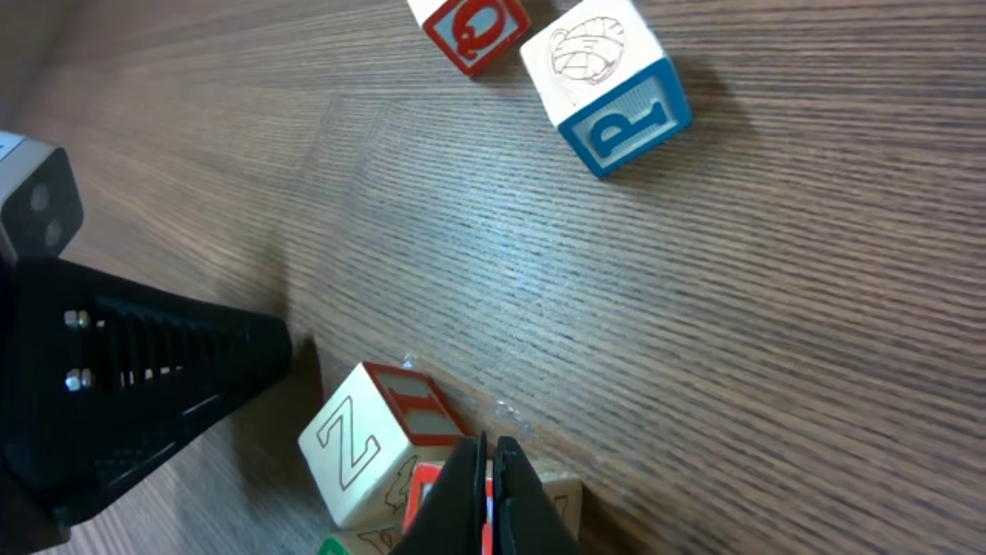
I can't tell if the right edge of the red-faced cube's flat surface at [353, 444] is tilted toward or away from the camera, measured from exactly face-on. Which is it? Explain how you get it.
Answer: Normal (right, down, forward): (-0.52, -0.28, -0.81)
Result: Toward the camera.
